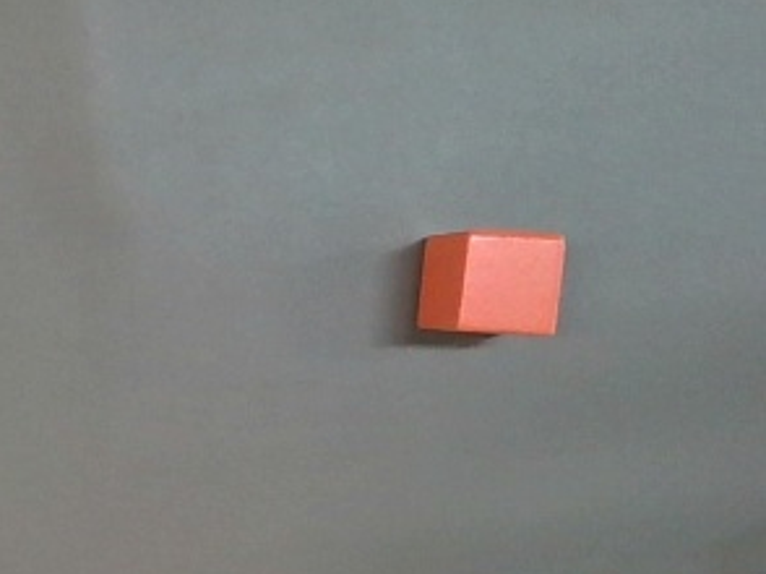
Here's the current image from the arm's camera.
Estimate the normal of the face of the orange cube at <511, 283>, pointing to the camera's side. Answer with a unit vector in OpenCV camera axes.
[0.35, -0.04, -0.94]
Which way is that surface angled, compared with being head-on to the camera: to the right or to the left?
right
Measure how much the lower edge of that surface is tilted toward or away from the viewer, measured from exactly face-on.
2 degrees toward
